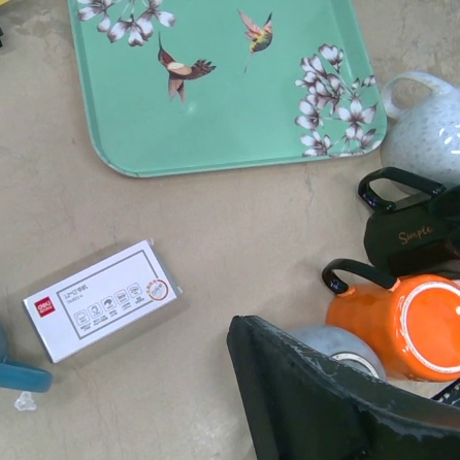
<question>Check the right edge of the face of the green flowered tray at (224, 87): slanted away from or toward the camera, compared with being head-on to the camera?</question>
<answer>away from the camera</answer>
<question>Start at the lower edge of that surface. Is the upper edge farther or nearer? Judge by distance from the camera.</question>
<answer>farther</answer>
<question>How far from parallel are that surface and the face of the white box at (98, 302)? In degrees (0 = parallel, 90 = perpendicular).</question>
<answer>1°</answer>
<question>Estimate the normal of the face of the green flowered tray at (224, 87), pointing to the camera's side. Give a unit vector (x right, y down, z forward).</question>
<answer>(0.36, -0.25, -0.90)</answer>
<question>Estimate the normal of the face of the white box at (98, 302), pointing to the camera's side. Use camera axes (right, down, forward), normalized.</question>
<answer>(0.35, -0.25, -0.90)</answer>
